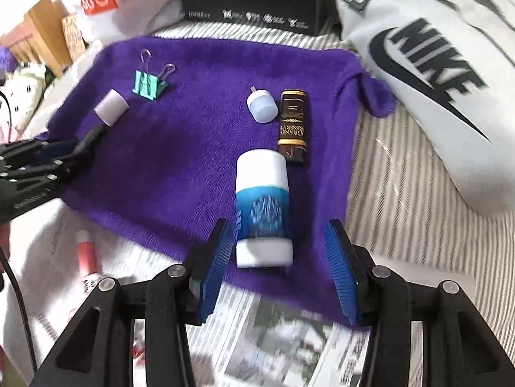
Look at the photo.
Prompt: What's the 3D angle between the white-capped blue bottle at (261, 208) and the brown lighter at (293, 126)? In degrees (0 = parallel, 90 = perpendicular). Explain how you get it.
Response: Ends: upper (258, 149); lower (265, 267)
Axis, lower to upper (right, down, forward): [-0.04, -0.93, 0.36]
Other ends: upper (294, 89); lower (292, 164)
Other axis, lower to upper: [0.09, -0.93, 0.35]
Result: 7 deg

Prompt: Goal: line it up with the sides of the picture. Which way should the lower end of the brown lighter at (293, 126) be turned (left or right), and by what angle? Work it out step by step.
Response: Ends: lower (292, 164); upper (294, 89)
Result: turn it 1 deg right

